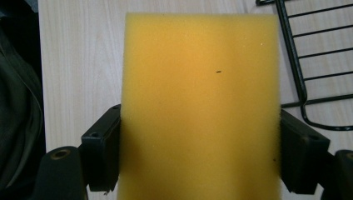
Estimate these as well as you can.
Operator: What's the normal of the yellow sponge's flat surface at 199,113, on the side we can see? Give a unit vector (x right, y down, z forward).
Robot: [-0.02, -0.01, -1.00]
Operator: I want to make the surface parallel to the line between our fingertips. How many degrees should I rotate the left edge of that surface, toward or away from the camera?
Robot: turn it 2° toward the camera
